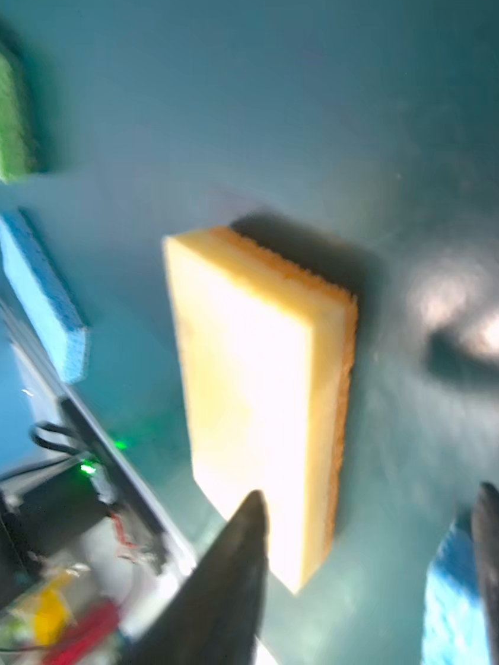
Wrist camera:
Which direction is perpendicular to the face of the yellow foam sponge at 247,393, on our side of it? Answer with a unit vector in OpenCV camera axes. (-0.78, 0.38, -0.50)
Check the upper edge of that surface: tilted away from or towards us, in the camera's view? towards
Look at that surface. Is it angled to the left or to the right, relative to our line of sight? left
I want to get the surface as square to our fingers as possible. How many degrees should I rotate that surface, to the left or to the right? turn it right by 38 degrees
